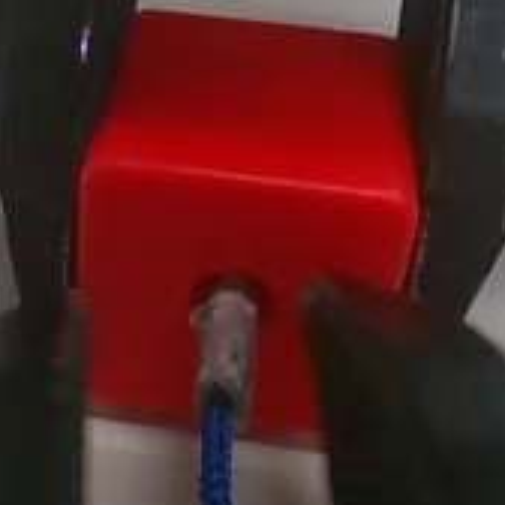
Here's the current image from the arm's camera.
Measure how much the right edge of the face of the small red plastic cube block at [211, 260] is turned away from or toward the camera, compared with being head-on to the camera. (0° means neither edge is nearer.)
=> 5 degrees toward the camera
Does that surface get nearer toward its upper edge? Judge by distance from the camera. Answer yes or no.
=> yes
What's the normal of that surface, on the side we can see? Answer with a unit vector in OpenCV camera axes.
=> [-0.05, 0.52, -0.85]
